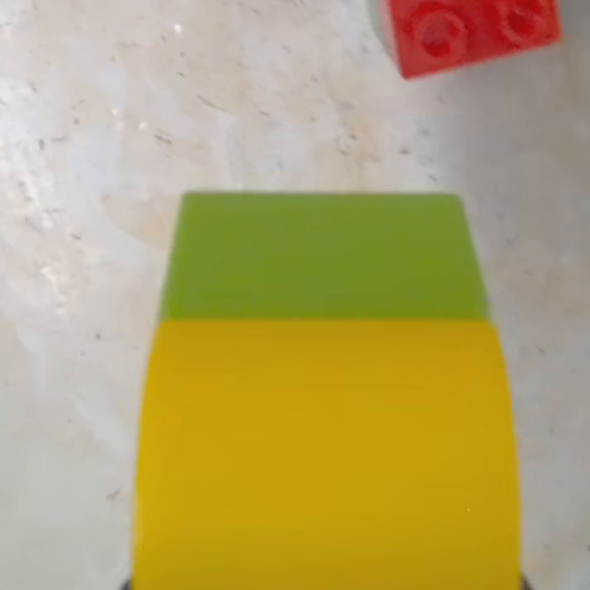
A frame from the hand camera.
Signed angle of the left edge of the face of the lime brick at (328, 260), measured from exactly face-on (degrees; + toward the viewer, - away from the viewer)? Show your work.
Normal (right, down, forward): x=-0.01, y=-0.72, z=-0.70
Result: 1
